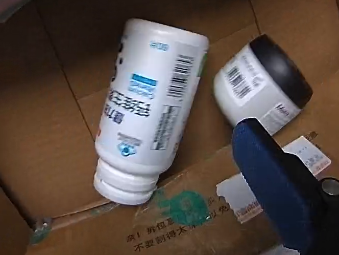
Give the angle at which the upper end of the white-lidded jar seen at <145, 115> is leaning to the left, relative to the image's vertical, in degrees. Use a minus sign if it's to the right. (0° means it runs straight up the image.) -13
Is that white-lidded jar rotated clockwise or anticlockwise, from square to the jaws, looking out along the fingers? clockwise
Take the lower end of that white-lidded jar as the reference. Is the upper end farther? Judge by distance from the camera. no
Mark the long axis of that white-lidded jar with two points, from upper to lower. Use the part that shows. <164, 24> and <122, 204>
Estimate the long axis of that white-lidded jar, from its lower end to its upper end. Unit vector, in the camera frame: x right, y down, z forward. (0.22, -0.92, -0.33)
